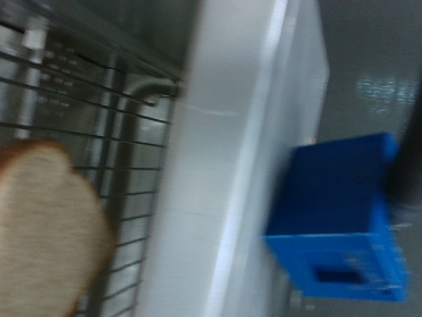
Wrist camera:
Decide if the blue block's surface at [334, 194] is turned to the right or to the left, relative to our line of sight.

Left.

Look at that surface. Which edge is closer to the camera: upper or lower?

Lower.

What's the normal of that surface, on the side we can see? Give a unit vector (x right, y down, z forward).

x=-0.50, y=-0.75, z=-0.43

